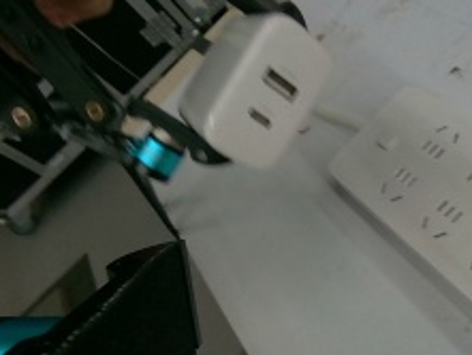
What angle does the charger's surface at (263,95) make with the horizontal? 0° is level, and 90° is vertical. 72°.
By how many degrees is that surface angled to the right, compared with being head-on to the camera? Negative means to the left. 16
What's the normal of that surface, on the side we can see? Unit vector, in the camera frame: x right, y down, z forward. (0.23, 0.20, -0.95)
